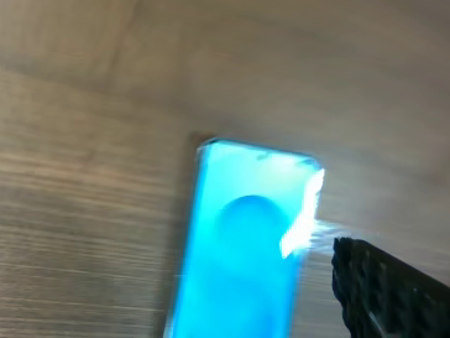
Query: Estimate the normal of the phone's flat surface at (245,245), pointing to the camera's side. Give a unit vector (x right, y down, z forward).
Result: (0.45, 0.14, -0.88)
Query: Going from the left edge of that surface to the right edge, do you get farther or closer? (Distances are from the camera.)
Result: Farther
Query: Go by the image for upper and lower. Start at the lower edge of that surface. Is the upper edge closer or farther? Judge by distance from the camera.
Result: Closer
